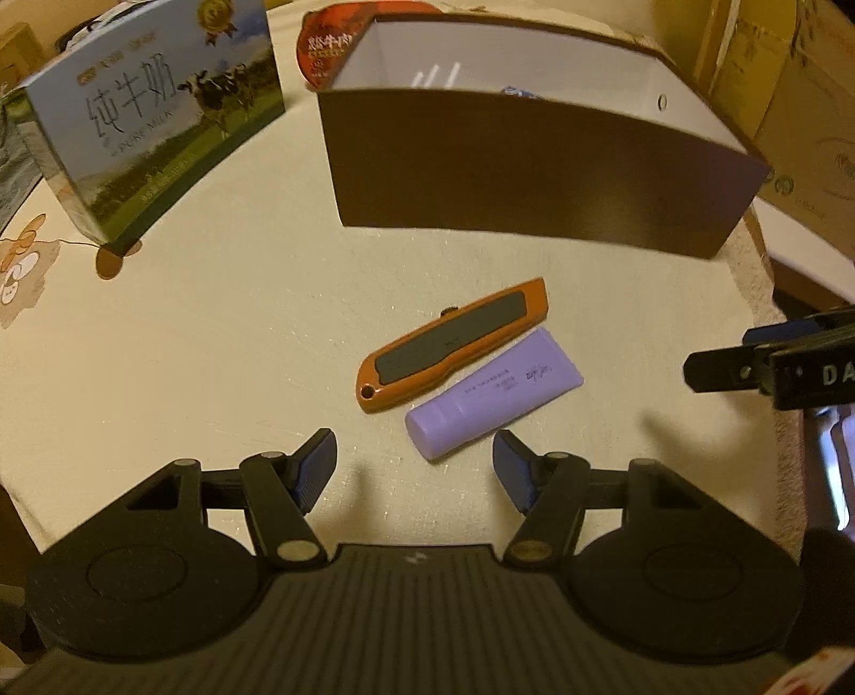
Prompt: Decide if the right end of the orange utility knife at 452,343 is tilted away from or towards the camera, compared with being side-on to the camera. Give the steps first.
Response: Ends: right 548,288; left 355,397
Axis, left to right (right, down, forward): [0.83, -0.46, 0.31]
Result: Away from the camera

